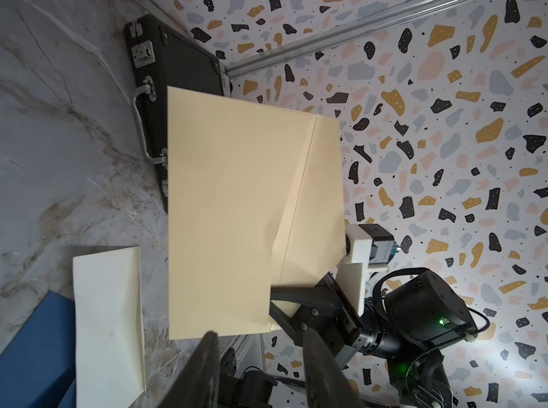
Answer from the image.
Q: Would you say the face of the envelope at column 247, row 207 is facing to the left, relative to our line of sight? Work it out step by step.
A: Normal (right, down, forward): x=0.26, y=0.30, z=-0.92
Result: no
